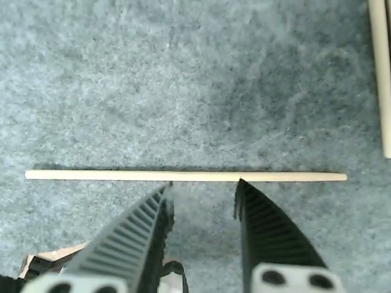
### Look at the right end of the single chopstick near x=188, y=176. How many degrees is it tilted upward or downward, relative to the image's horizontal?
down by 1°

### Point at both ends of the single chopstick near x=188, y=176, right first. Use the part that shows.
x=347, y=178 and x=25, y=175

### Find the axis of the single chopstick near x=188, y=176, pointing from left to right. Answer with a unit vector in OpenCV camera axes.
[1.00, 0.01, 0.01]

